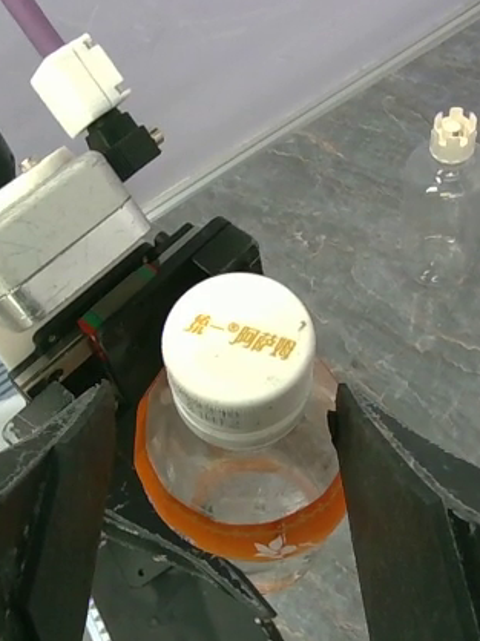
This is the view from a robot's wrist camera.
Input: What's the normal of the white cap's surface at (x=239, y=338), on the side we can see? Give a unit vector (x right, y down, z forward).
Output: (-0.07, -0.45, -0.89)
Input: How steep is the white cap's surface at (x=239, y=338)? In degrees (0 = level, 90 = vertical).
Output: 7°.
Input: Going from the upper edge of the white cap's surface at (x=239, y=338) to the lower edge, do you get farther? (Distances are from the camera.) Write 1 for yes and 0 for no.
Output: 0
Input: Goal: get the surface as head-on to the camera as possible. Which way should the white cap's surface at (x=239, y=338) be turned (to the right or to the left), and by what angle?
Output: Turn it 5° to the right.
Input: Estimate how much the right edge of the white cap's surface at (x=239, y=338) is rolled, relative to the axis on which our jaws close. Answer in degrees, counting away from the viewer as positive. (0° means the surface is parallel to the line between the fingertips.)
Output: -5
